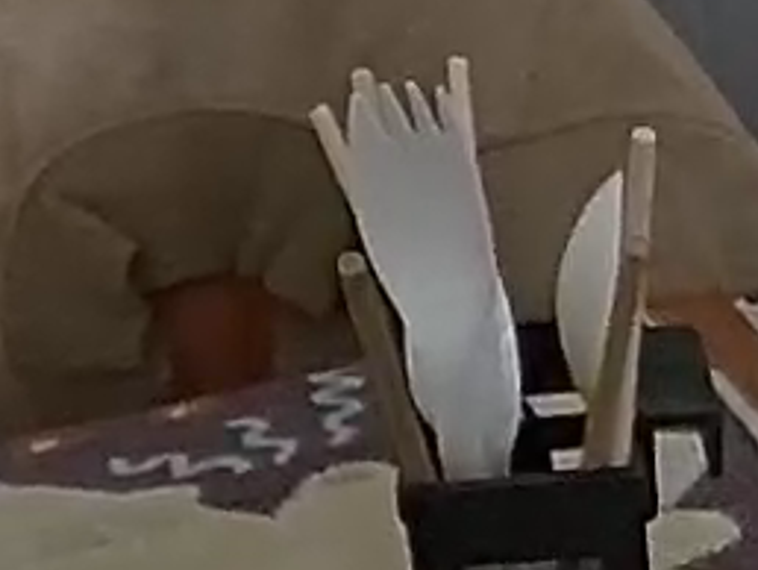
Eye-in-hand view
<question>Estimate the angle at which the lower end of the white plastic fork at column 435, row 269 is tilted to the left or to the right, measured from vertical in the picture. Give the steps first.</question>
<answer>Ends: lower column 491, row 475; upper column 374, row 65
Result: Right by 16 degrees</answer>
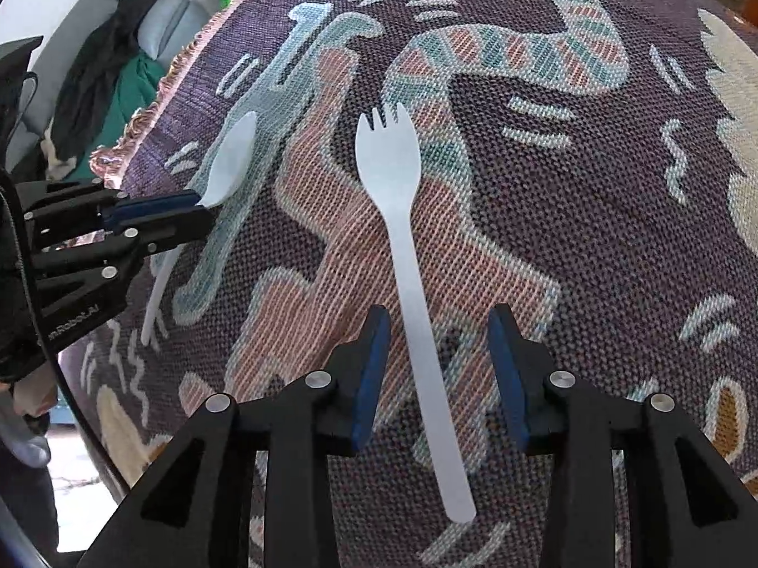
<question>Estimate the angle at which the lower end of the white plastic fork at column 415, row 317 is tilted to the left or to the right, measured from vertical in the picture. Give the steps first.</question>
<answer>Ends: lower column 463, row 523; upper column 377, row 106
Result: Right by 12 degrees</answer>
